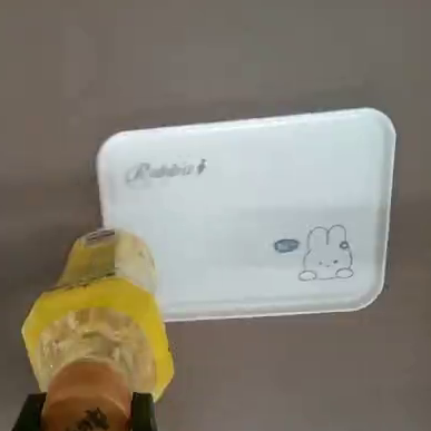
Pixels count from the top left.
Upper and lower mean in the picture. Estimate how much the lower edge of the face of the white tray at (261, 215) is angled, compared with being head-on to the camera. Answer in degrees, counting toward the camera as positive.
-12
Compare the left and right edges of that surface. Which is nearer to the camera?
left
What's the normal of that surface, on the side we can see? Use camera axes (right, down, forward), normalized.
[0.14, 0.20, -0.97]
